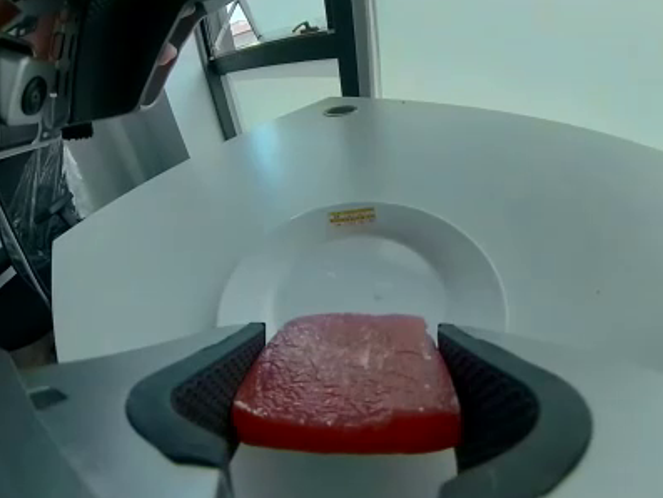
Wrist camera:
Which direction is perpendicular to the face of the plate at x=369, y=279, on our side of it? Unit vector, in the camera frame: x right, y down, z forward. x=-0.15, y=-0.67, z=-0.73
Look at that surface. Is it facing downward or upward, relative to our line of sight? Upward.
